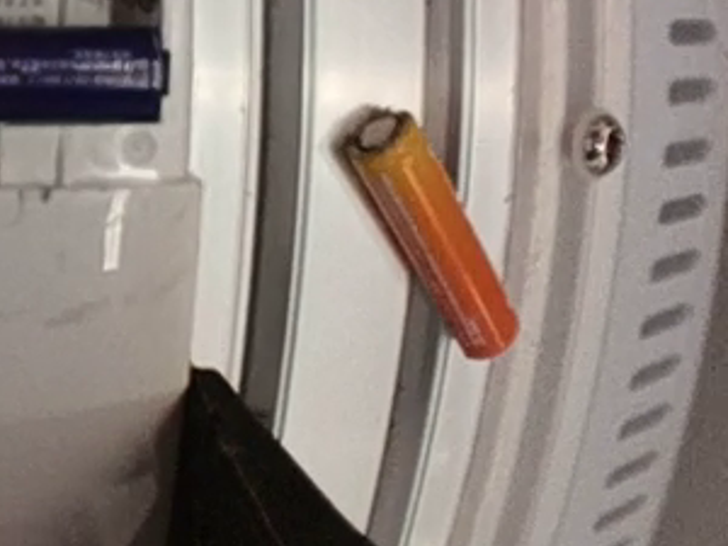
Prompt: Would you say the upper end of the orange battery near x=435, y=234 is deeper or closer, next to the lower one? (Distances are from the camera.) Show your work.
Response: Ends: upper x=366, y=118; lower x=500, y=353
Axis, lower to upper (right, down, forward): x=-0.46, y=-0.69, z=-0.55
Result: Closer

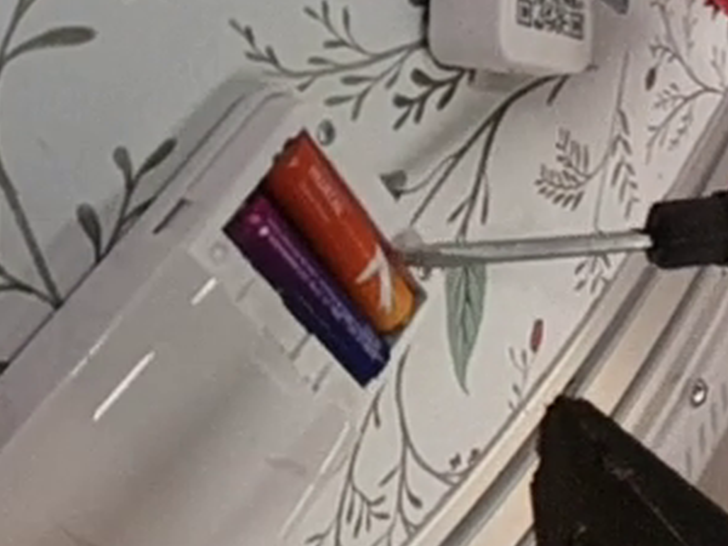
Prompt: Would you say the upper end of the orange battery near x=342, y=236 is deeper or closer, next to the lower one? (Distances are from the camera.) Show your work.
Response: Ends: upper x=280, y=147; lower x=404, y=325
Axis, lower to upper (right, down, forward): x=-0.46, y=-0.66, z=-0.60
Result: Closer

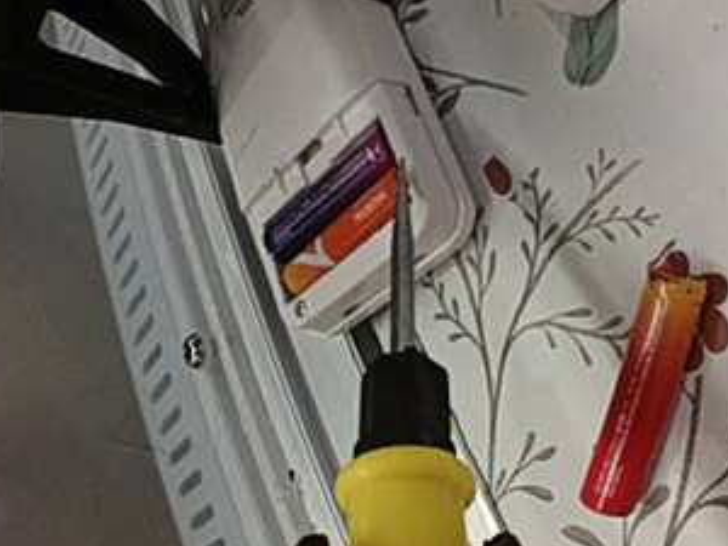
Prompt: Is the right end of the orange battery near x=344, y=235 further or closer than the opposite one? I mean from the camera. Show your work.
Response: Ends: right x=404, y=181; left x=285, y=289
Axis, left to right (right, down, forward): x=0.60, y=-0.50, z=-0.63
Result: Closer

